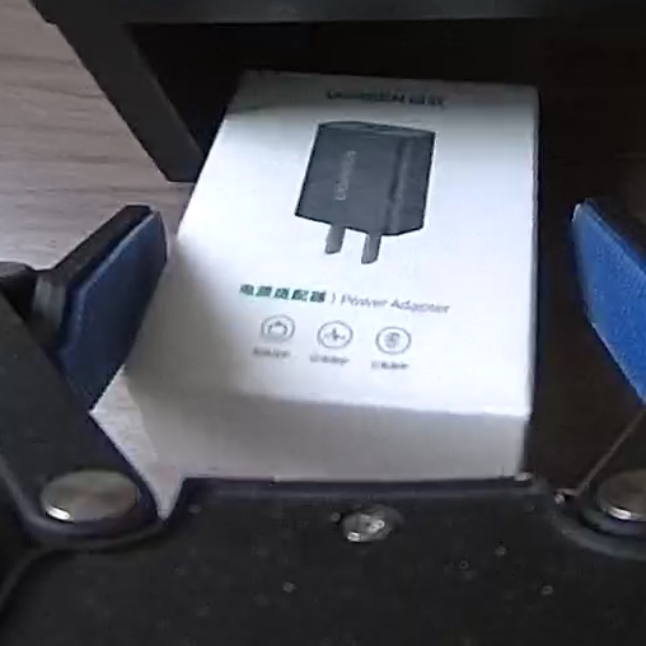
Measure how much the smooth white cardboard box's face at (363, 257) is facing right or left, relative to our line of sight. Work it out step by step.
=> Normal (right, down, forward): [-0.09, -0.56, -0.83]
Result: 4 deg left
